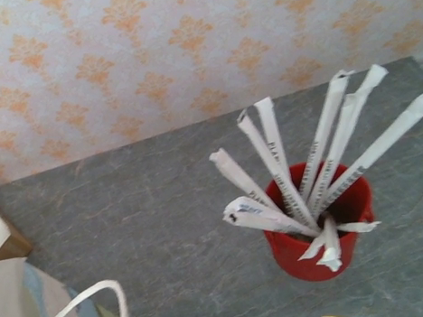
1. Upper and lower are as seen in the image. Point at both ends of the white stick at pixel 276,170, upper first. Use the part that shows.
239,113 and 313,231
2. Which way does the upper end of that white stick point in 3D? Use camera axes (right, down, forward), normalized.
(-0.52, -0.73, -0.45)
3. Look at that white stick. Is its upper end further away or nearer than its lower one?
nearer
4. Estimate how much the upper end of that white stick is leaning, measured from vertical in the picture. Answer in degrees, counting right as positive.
-32
